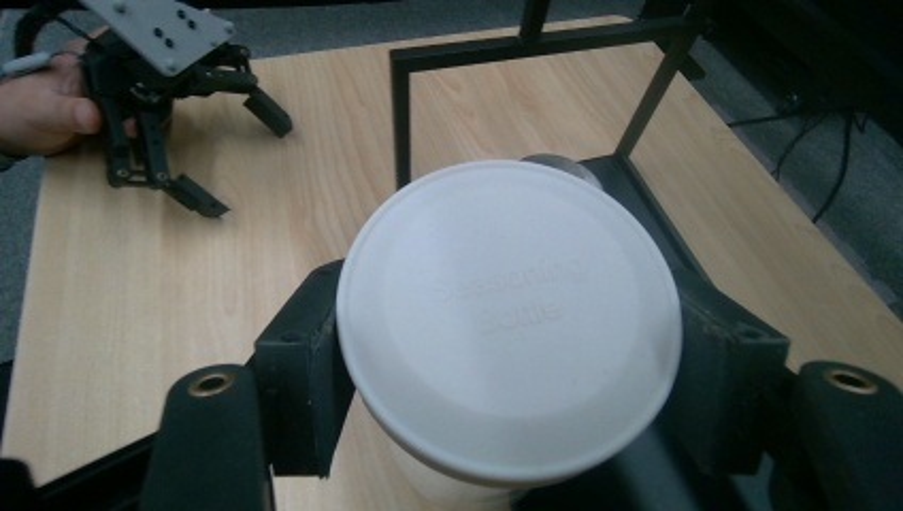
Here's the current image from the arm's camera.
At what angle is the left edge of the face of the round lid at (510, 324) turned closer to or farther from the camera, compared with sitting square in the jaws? 0°
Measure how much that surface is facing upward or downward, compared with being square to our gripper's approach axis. Upward by 45°
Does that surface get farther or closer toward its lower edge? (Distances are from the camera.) Closer
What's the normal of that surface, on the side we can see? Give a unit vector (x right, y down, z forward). x=0.01, y=-0.47, z=-0.88
